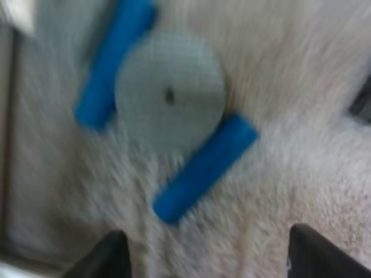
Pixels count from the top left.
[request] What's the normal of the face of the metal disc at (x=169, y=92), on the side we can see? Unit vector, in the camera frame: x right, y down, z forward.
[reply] (-0.18, 0.22, -0.96)
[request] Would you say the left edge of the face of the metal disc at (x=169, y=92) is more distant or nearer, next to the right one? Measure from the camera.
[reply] More distant
